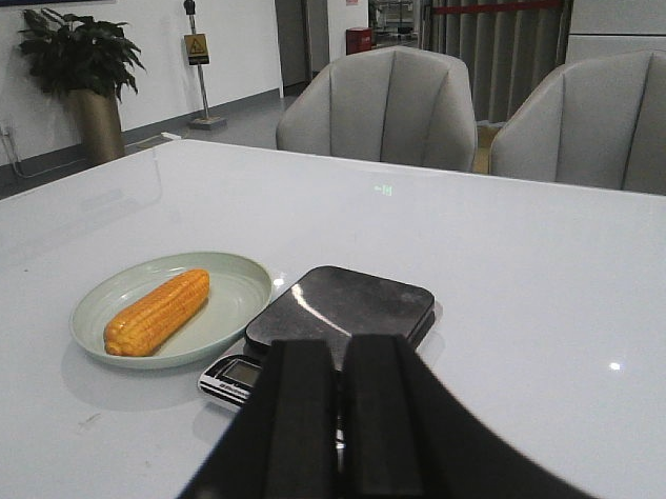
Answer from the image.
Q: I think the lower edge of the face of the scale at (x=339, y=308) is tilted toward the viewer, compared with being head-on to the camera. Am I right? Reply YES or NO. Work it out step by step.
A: Normal (right, down, forward): (-0.04, -0.88, -0.46)
Result: YES
